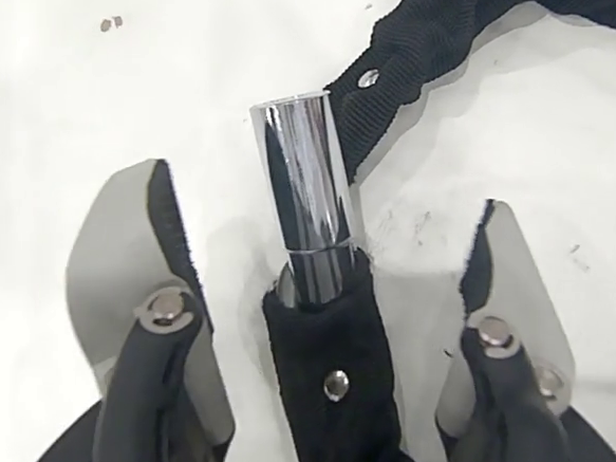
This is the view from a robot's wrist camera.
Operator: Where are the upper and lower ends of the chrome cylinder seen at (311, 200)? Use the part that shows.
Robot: (295, 95) and (327, 305)
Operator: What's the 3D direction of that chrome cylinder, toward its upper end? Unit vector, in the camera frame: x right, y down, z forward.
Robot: x=-0.15, y=-0.98, z=-0.12
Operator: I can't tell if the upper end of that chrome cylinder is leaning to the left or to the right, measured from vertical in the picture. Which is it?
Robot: To the left.
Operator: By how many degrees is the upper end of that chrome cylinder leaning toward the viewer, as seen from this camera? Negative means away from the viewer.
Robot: 4
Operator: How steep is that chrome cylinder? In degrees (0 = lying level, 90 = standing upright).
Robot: 20°.
